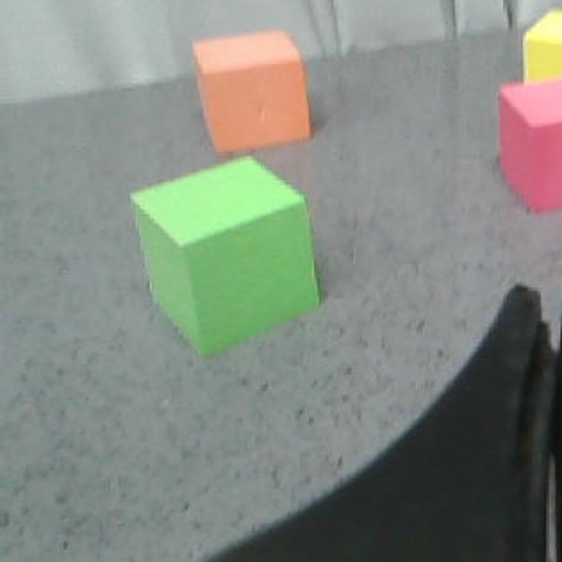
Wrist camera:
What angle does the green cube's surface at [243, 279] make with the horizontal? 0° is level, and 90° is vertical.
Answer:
89 degrees.
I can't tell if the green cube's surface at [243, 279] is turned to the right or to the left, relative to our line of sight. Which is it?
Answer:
Right.
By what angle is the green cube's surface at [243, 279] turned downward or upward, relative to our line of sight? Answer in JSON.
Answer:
{"direction": "down", "degrees": 28}
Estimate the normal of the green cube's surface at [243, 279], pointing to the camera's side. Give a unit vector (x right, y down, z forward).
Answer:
[0.45, 0.43, -0.78]
